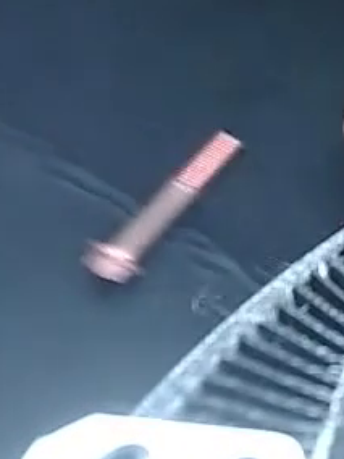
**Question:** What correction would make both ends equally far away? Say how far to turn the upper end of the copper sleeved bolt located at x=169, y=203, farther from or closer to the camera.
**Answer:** turn it closer to the camera by 4°

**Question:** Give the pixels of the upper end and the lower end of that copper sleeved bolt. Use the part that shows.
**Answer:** x=233, y=135 and x=99, y=277

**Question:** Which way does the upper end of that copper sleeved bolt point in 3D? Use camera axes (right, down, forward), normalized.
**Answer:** x=0.65, y=-0.76, z=0.04

